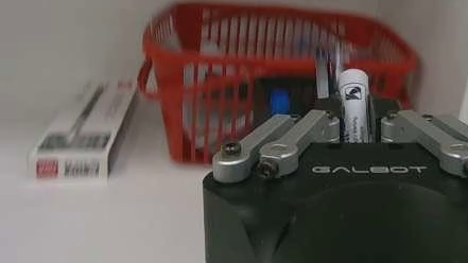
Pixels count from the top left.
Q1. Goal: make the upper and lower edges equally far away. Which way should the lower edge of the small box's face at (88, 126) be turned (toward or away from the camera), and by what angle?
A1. Turn it 60° away from the camera

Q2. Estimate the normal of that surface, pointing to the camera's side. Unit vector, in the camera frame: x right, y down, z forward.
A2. (0.06, -0.85, -0.52)

